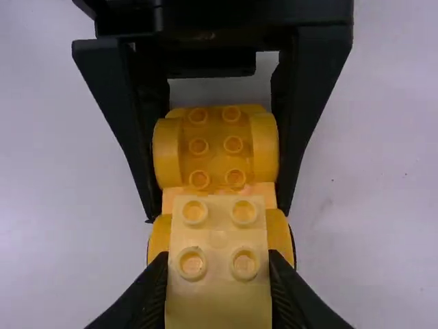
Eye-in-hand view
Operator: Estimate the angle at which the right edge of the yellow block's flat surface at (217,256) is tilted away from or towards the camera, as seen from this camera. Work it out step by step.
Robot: Normal (right, down, forward): [-0.02, -0.48, -0.88]
Result: 1° towards
